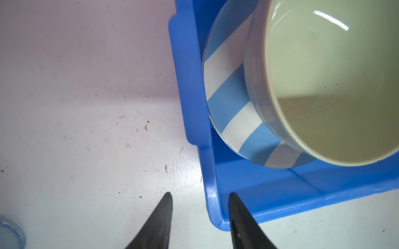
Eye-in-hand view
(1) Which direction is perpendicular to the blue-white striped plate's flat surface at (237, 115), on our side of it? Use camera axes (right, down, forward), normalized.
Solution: [0.19, 0.10, -0.98]
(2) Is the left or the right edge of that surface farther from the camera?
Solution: Right.
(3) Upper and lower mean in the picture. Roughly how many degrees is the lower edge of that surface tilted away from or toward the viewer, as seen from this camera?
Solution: 3° away.
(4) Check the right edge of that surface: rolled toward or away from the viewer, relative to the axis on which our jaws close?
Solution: Away.
